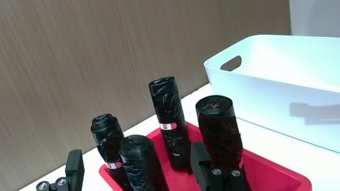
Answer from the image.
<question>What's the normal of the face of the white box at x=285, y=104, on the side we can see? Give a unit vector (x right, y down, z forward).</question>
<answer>x=-0.73, y=0.52, z=-0.44</answer>
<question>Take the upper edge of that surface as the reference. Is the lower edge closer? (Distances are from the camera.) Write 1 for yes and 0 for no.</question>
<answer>0</answer>
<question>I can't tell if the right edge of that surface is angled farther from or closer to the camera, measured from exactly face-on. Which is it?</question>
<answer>closer</answer>
